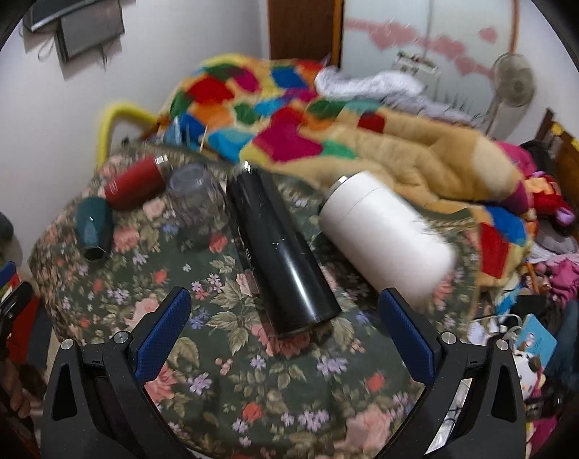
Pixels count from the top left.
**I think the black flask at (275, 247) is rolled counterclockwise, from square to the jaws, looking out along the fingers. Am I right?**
Yes

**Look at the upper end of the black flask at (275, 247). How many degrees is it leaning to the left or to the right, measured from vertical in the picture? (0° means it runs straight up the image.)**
24 deg left

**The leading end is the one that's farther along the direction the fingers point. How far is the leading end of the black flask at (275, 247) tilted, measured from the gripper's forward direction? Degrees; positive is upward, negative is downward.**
41

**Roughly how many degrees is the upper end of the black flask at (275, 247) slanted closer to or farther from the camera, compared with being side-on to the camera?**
32 deg farther

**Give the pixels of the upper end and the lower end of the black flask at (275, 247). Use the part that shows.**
(240, 166) and (311, 328)

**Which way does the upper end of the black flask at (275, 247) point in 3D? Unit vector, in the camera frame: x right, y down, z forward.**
(-0.39, -0.78, 0.50)

